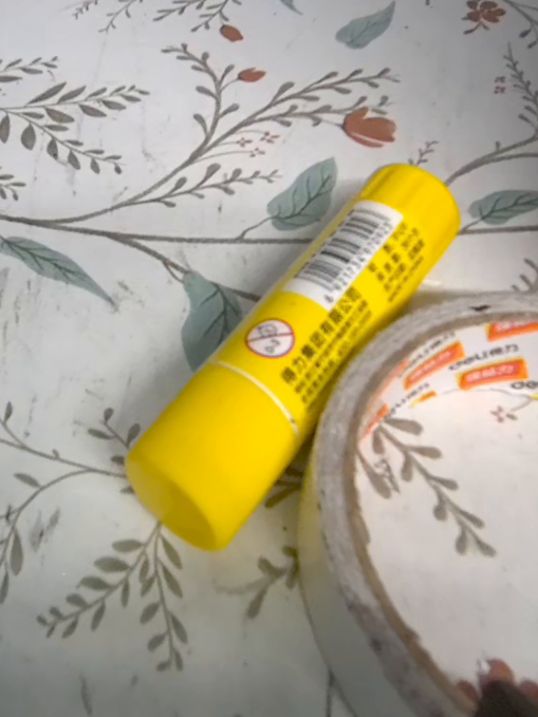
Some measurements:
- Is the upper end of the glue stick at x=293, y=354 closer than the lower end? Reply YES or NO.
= NO
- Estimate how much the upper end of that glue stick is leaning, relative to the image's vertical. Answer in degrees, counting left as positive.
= -39
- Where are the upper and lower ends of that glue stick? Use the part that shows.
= x=435, y=176 and x=160, y=520
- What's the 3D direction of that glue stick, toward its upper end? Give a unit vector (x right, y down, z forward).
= x=0.56, y=-0.66, z=0.50
